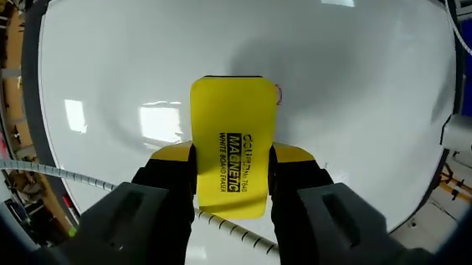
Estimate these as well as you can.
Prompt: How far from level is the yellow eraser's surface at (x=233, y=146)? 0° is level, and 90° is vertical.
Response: 2°

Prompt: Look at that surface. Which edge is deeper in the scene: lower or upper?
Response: the lower edge

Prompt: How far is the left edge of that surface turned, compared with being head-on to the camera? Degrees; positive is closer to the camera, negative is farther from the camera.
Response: 0

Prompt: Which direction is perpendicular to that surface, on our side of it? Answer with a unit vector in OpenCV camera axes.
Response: x=0.02, y=0.36, z=-0.93

